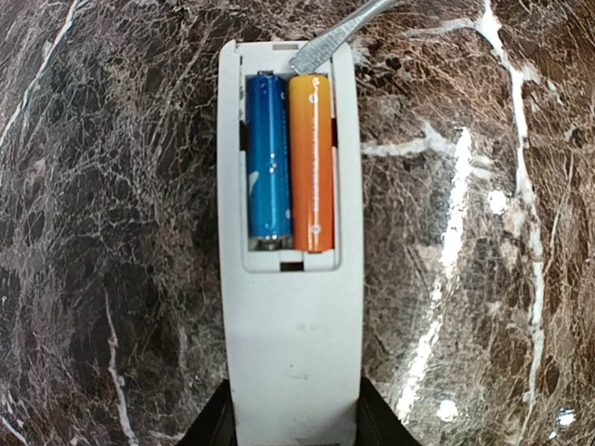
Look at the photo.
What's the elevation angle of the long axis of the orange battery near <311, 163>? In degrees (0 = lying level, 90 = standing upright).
4°.

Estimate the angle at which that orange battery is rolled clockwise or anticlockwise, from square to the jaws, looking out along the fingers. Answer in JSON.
{"direction": "anticlockwise", "degrees": 1}

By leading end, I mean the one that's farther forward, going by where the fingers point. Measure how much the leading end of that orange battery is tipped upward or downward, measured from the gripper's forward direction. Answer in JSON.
{"direction": "up", "degrees": 66}

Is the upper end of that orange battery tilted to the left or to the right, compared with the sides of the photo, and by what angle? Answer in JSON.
{"direction": "left", "degrees": 3}

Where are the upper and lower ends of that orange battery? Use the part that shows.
<306, 75> and <314, 252>

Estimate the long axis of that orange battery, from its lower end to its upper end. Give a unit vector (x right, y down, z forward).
[-0.04, -1.00, 0.00]

